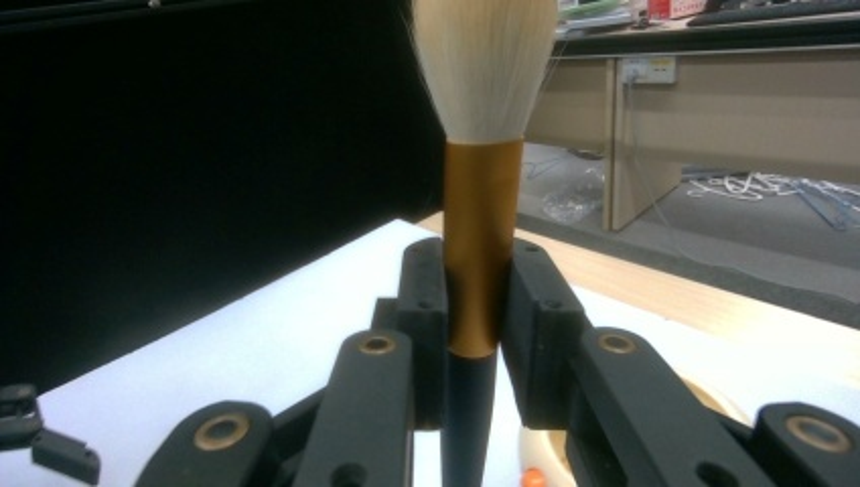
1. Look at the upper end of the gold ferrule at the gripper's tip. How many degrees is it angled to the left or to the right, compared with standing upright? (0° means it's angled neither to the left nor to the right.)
7 deg right.
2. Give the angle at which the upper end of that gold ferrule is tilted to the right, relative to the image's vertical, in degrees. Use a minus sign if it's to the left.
3
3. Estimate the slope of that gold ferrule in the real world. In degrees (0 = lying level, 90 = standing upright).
77 deg.
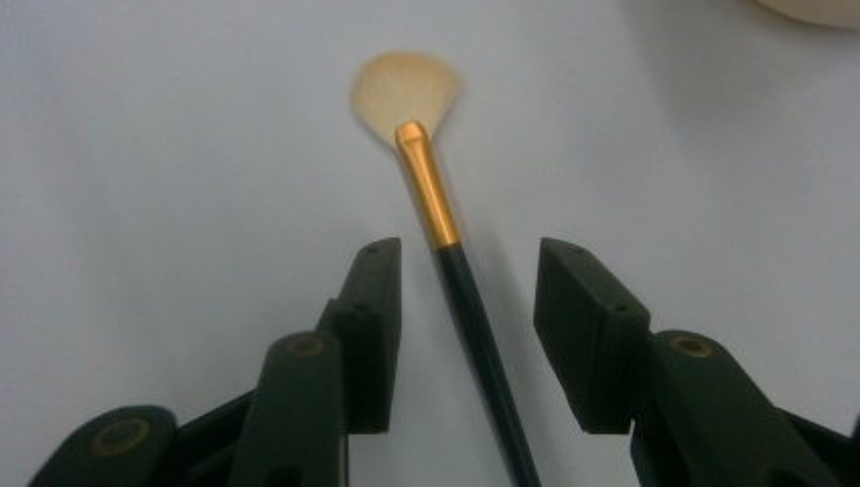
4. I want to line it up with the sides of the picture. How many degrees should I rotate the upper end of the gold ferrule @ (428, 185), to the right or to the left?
Turn it 19 deg right.
